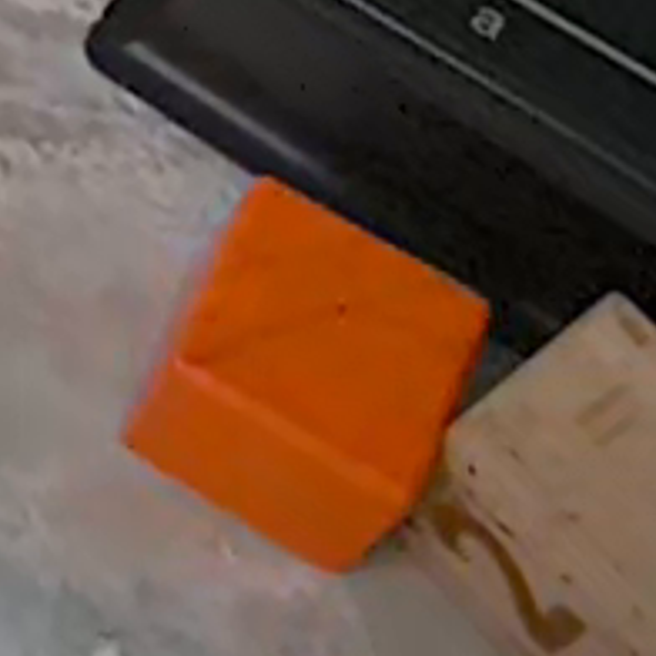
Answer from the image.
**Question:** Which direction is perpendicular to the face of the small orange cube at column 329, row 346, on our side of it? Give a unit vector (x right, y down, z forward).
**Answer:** (0.28, -0.35, -0.90)

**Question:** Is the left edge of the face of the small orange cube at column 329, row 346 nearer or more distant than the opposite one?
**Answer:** Nearer

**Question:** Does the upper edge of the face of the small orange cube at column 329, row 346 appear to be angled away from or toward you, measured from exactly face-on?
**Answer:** Away from me

